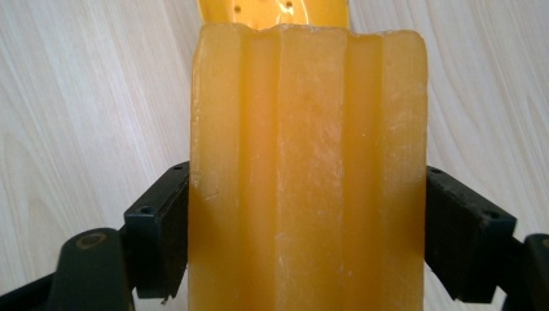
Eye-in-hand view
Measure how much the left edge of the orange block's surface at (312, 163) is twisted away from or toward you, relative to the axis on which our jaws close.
0°
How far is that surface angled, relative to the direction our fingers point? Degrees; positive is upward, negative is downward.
18
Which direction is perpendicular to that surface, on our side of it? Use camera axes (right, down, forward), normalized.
[0.01, -0.01, -1.00]
